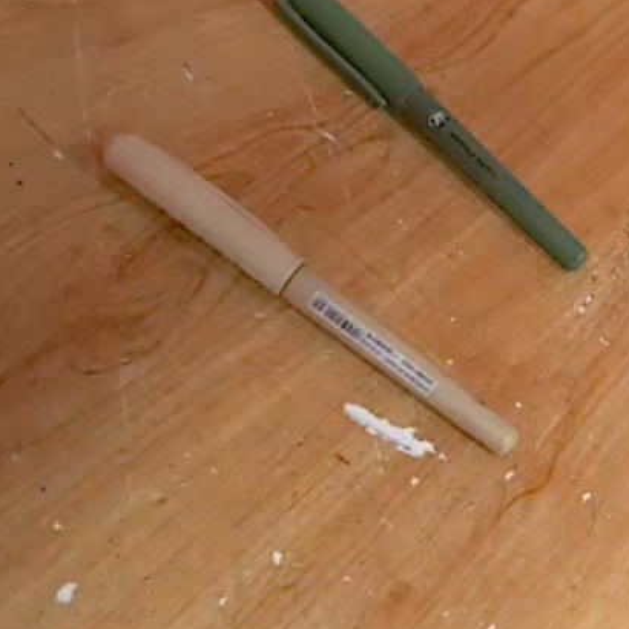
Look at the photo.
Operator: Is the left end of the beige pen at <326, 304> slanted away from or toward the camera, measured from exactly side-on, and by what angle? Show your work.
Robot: Ends: left <111, 137>; right <512, 449>
Axis, right to left (right, down, forward): x=-0.79, y=-0.61, z=0.09
Result: Away by 5°.
